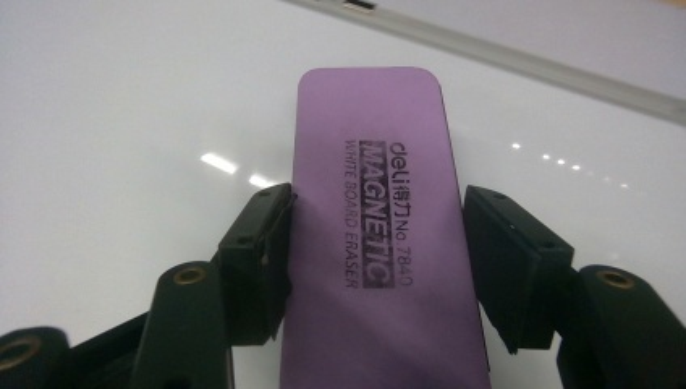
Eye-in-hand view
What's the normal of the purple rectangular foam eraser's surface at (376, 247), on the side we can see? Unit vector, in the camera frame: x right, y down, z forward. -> [-0.03, -0.43, -0.90]
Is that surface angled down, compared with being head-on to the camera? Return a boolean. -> false
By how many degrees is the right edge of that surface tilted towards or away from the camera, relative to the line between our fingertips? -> 2 deg towards
